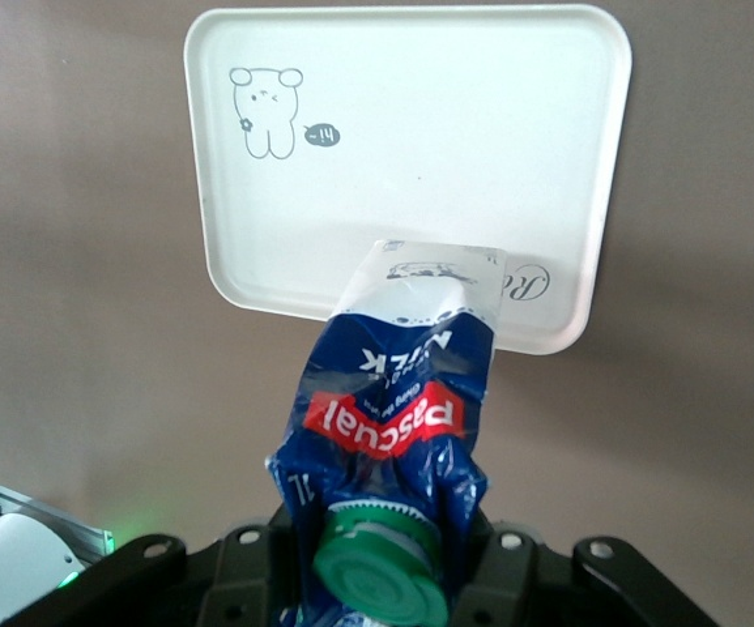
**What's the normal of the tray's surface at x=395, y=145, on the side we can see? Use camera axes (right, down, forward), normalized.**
x=-0.37, y=0.33, z=-0.87

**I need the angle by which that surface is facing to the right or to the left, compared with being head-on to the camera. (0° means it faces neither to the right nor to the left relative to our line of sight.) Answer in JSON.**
{"direction": "left", "degrees": 20}

